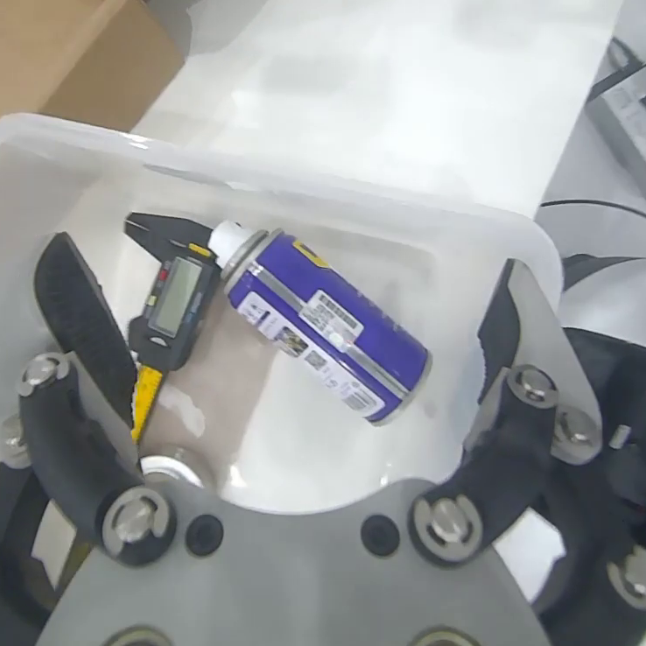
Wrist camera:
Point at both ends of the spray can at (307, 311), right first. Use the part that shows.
(408, 400) and (215, 228)
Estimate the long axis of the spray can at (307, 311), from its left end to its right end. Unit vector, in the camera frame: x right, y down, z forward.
[0.75, 0.66, 0.06]
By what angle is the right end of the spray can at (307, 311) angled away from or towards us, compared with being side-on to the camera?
1° away
